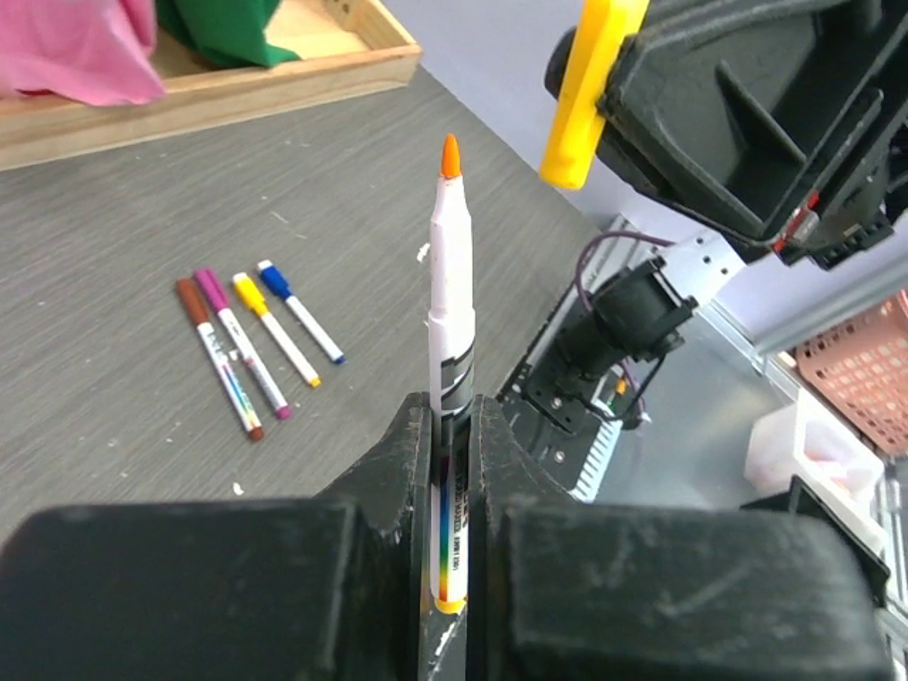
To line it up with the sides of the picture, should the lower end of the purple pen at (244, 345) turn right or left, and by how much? Turn it 30° left
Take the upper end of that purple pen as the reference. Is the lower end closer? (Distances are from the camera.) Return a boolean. True
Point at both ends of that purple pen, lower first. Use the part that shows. (286, 418) and (199, 269)
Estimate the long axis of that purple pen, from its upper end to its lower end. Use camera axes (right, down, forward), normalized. [0.55, 0.82, -0.17]
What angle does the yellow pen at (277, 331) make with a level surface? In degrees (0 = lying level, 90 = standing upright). 2°
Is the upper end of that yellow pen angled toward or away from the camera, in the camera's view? Away
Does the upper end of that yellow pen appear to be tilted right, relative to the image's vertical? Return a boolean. False
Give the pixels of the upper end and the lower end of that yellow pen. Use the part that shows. (235, 274) and (316, 386)
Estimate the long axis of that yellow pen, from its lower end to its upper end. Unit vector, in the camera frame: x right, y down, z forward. [-0.60, -0.80, 0.08]
